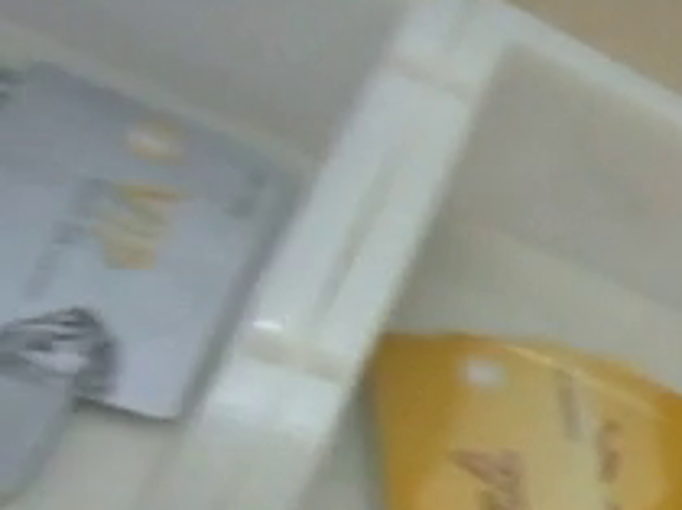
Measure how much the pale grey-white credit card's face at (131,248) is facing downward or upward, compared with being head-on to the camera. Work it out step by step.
Normal (right, down, forward): x=0.25, y=-0.53, z=-0.81
Result: 32 degrees upward
